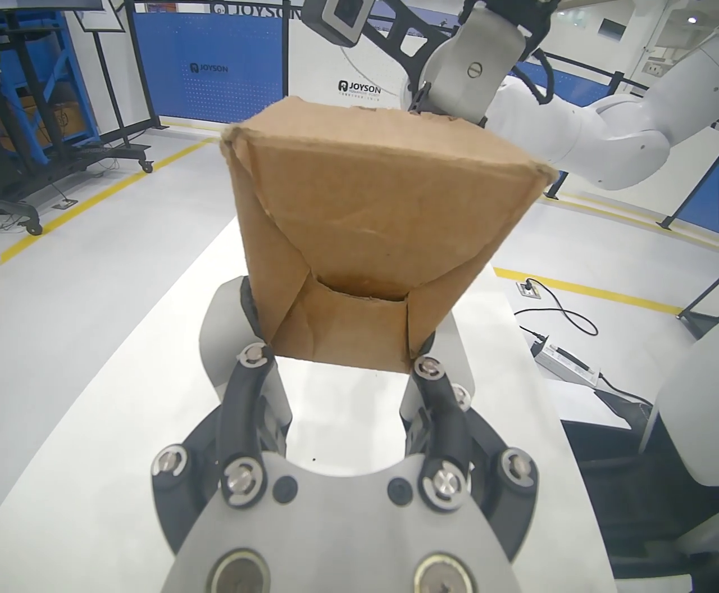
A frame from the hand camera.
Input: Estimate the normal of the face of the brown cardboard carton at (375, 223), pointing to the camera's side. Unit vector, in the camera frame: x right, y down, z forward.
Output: [-0.05, 0.68, -0.74]
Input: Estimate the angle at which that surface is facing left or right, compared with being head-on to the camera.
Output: 0 degrees
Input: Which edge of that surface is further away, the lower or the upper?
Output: The lower edge
